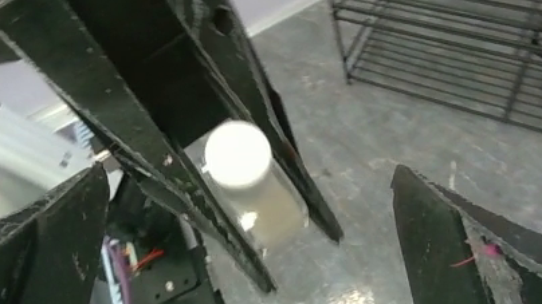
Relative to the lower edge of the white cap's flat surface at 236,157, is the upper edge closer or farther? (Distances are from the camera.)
farther

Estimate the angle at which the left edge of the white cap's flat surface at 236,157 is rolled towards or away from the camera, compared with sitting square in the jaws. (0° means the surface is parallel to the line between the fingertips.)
away by 4°

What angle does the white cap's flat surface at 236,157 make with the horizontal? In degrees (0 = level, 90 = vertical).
15°

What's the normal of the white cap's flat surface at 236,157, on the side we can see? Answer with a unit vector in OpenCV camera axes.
(-0.05, -0.61, -0.79)

